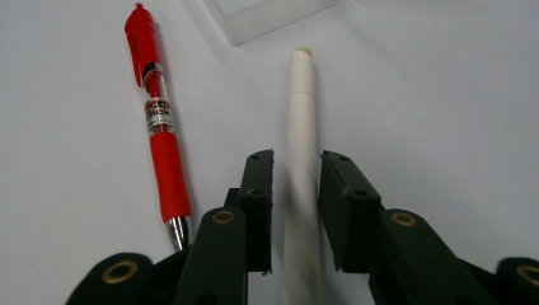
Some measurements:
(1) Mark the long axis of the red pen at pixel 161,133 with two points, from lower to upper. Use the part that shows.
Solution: 184,249 and 136,4
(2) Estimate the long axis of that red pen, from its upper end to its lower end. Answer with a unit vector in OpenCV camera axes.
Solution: (0.32, 0.87, -0.38)
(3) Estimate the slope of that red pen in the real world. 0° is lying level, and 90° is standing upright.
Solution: 2 degrees.
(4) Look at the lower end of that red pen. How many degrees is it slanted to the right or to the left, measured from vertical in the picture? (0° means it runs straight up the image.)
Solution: 11 degrees to the right.
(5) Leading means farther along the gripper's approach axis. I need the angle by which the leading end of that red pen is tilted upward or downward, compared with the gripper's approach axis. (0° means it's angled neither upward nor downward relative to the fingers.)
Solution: 48 degrees upward.
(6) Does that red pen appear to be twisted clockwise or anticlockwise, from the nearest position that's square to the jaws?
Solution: Anticlockwise.
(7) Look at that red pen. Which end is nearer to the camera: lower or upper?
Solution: The lower end.
